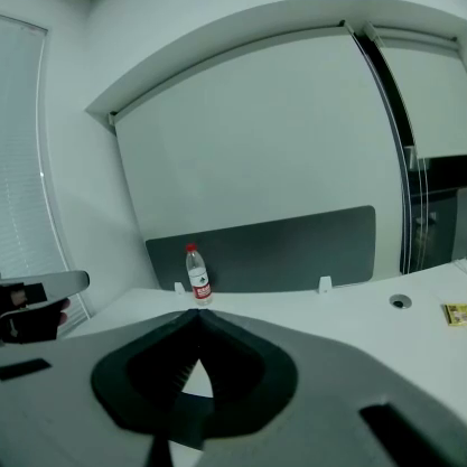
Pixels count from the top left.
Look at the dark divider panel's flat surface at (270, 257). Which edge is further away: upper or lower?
The lower edge
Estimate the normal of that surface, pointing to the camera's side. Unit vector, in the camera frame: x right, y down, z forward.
[-0.23, 0.29, -0.93]
